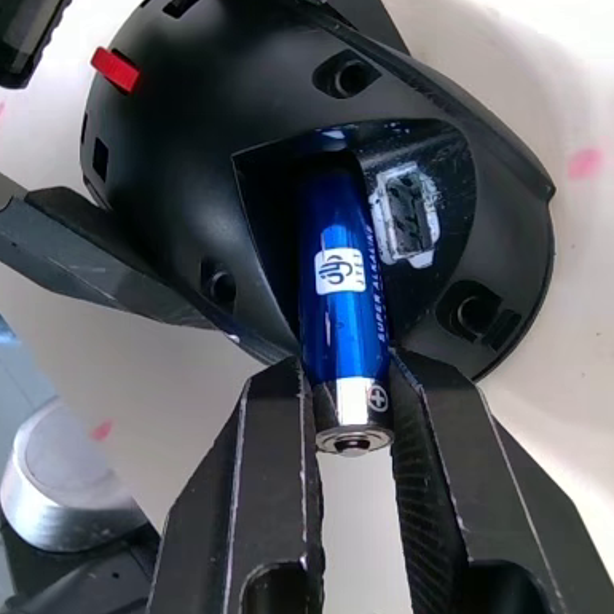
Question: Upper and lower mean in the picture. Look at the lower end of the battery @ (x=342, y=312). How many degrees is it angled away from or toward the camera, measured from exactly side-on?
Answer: toward by 28 deg

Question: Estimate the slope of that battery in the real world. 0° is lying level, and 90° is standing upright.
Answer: 18 deg

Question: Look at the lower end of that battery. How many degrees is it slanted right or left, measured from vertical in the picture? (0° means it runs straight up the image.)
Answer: right by 4 deg

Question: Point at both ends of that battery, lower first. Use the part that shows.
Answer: (x=353, y=455) and (x=331, y=167)

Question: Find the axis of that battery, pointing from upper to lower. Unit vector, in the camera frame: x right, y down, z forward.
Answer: x=0.04, y=0.89, z=-0.45

